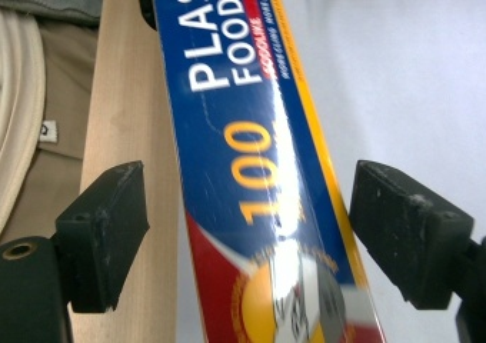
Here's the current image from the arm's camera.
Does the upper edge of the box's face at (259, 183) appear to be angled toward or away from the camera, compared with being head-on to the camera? Away from the camera.
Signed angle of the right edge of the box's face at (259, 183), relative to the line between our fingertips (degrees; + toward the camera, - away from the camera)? -1
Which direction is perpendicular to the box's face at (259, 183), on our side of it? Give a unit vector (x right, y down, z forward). (0.06, -0.28, -0.96)
